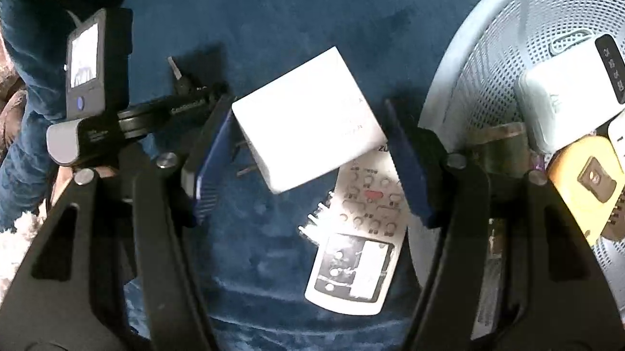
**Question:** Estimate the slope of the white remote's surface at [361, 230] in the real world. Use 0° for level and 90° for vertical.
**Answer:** 4 degrees

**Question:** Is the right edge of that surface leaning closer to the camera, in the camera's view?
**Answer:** yes

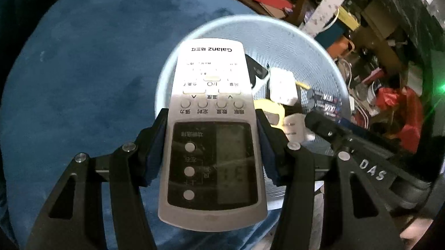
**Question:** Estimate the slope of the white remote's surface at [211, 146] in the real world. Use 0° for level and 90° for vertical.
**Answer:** 17 degrees

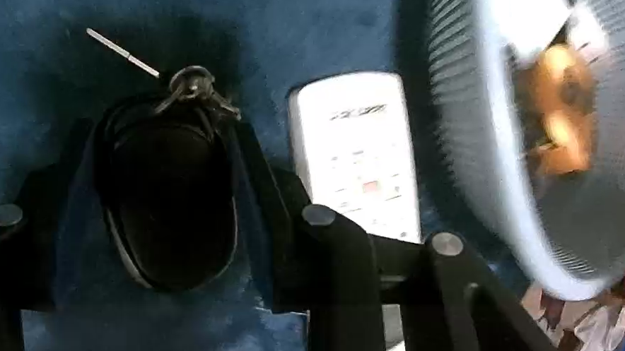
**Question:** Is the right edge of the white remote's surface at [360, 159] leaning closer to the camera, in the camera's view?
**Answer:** no

